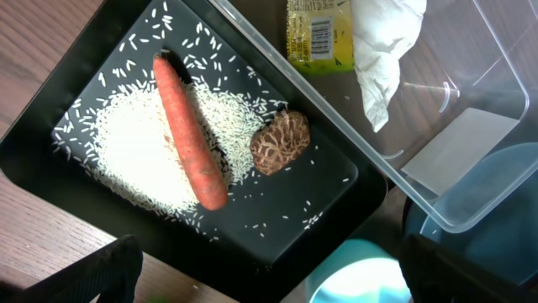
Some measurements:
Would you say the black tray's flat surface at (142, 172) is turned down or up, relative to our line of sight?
down
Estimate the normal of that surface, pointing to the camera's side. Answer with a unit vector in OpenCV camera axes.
[0.17, 0.33, -0.93]
